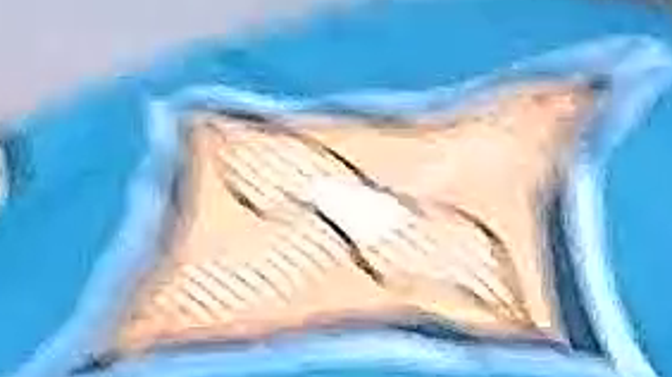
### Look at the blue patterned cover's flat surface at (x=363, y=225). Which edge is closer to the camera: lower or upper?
lower

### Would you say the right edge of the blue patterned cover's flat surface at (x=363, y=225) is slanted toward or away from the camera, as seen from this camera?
toward

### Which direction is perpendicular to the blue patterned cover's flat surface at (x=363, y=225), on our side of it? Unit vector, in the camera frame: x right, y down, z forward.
x=-0.30, y=-0.85, z=-0.44

